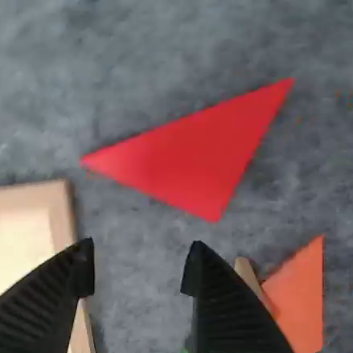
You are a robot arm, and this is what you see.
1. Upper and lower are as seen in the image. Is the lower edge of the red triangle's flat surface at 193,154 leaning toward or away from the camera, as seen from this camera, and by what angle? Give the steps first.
Normal (right, down, forward): [0.09, 0.11, -0.99]
Result: 3° away from the camera
